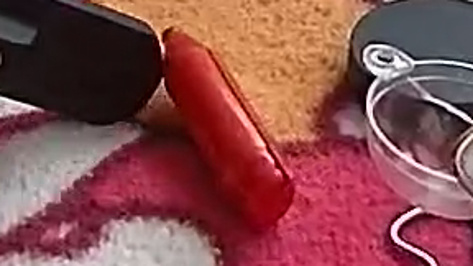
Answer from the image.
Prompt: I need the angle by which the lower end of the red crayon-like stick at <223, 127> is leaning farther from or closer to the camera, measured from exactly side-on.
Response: Closer by 31°.

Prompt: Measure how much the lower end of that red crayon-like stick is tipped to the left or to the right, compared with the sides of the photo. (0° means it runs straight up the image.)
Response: Right by 29°.

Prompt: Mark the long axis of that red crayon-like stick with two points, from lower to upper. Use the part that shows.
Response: <277, 222> and <170, 30>

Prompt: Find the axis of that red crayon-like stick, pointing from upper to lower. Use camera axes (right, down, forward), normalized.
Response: x=0.43, y=0.75, z=-0.50

